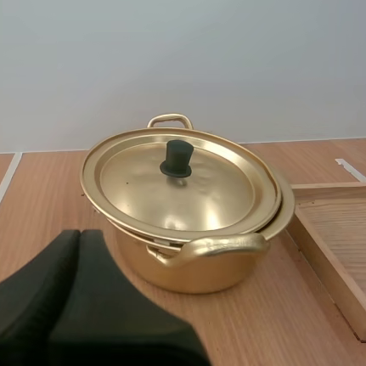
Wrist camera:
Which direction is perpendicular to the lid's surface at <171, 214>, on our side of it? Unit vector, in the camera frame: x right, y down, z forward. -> (0.07, -0.83, -0.55)
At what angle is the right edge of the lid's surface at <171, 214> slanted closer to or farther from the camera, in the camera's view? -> Farther by 6°
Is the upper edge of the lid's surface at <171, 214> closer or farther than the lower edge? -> Farther
